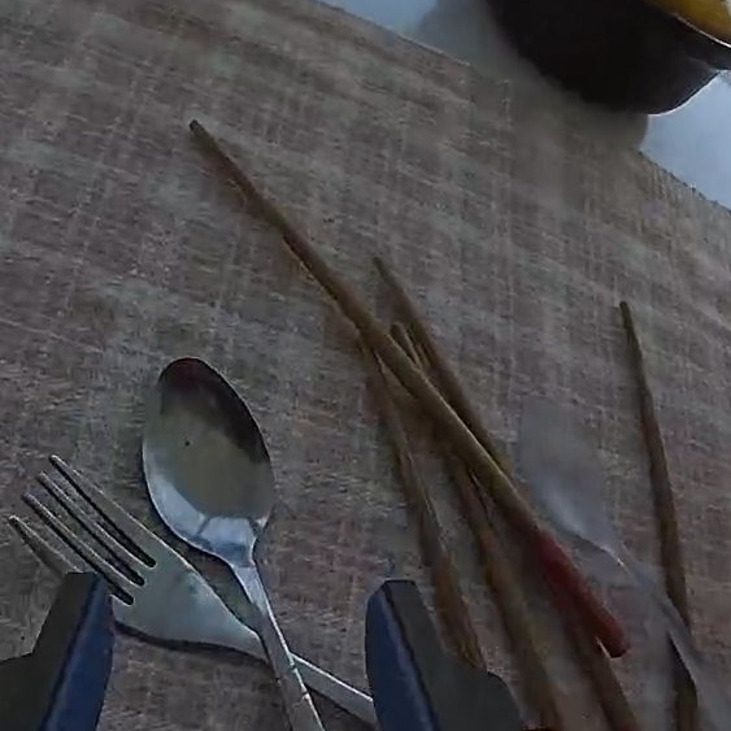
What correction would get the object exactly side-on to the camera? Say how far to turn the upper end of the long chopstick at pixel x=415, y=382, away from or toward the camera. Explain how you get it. Ends: upper x=190, y=122; lower x=623, y=653
Axis, lower to upper (right, down, forward): [-0.63, -0.76, 0.14]
Result: Turn it toward the camera by 6 degrees
